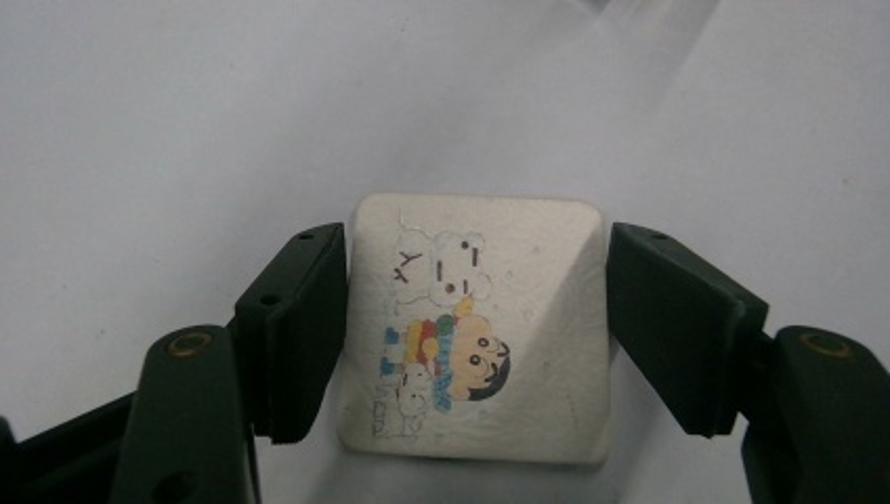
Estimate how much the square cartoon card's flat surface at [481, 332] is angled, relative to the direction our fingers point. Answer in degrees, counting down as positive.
-30
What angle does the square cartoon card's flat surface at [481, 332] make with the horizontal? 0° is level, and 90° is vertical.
1°.
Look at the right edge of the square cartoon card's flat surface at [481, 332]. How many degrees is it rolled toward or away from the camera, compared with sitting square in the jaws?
Away by 2°.
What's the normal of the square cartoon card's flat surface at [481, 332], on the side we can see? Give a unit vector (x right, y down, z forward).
[0.03, -0.21, -0.98]
